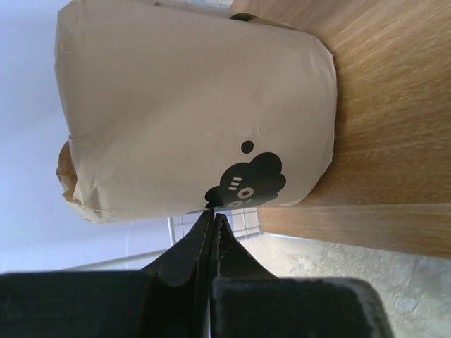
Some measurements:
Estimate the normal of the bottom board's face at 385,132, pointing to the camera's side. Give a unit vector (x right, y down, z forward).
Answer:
[-0.92, 0.12, -0.37]
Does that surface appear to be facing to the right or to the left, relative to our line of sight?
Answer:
Left.
